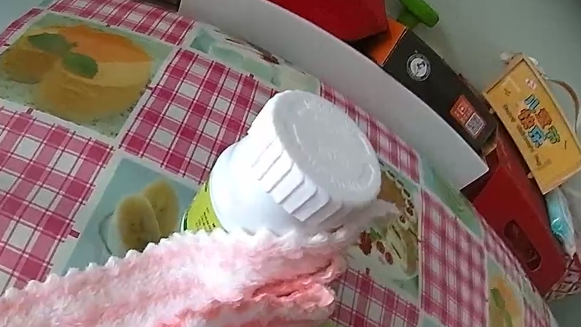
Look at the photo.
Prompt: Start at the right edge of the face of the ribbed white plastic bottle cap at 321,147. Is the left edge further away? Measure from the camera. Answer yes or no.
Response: No

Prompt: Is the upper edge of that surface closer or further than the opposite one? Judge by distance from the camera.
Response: Further

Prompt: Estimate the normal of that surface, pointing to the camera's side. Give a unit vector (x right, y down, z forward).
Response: (0.51, -0.53, -0.68)

